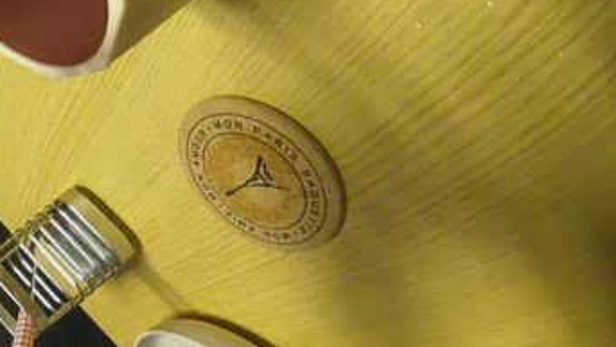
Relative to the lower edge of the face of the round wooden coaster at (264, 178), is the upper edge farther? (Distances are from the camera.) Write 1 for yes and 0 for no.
0
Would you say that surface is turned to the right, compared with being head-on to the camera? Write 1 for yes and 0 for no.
0
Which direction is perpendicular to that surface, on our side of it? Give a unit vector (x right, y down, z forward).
x=-0.50, y=0.55, z=-0.66
